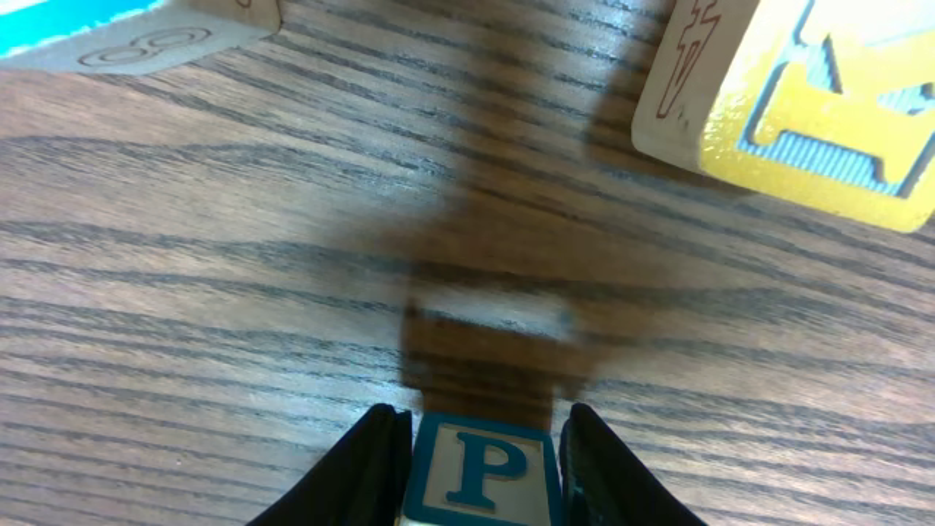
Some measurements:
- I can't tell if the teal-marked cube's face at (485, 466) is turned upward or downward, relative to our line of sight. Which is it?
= up
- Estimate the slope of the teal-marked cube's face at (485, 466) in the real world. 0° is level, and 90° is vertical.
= 87 deg
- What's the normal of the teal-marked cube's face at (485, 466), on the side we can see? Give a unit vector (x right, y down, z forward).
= x=0.14, y=-0.95, z=-0.28
